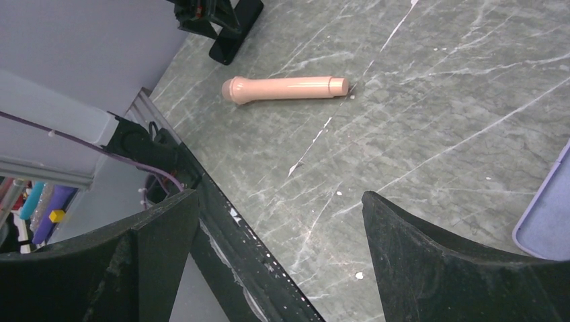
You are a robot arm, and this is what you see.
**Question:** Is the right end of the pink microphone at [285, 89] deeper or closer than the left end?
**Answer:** Closer.

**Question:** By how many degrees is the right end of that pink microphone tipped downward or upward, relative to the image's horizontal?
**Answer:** Up by 2 degrees.

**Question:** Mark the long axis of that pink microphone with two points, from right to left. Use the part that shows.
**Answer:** [348, 87] and [221, 90]

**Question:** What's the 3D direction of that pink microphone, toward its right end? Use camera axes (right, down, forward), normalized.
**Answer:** [0.85, 0.10, -0.52]

